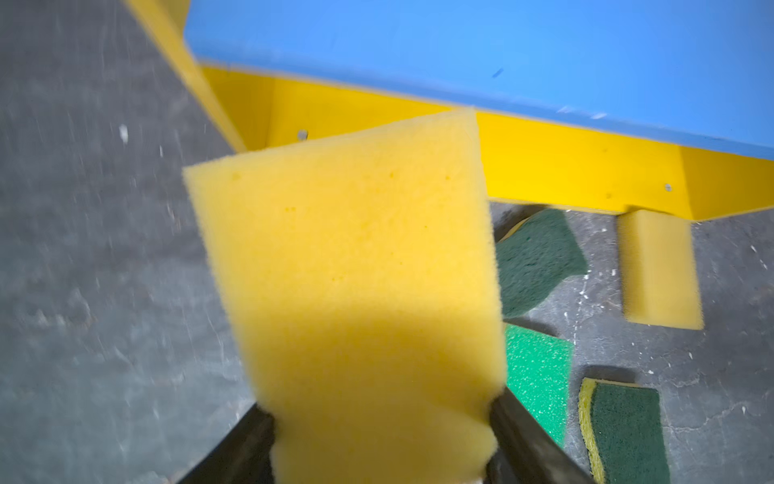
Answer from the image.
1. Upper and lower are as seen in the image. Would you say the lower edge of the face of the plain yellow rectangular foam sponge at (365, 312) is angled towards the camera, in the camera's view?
no
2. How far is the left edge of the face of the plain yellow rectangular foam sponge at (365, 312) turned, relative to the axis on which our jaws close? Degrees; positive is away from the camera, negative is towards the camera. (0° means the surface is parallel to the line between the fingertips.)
-4
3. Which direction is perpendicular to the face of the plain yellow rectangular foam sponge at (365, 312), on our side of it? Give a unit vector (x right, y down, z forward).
(0.08, 0.19, -0.98)
